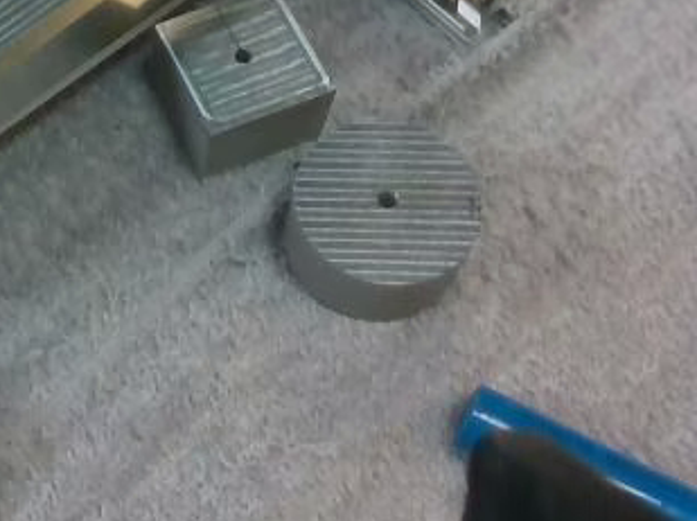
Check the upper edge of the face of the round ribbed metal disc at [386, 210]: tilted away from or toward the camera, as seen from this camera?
away
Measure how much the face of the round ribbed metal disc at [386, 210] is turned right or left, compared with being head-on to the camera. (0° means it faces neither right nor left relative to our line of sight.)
right by 10 degrees
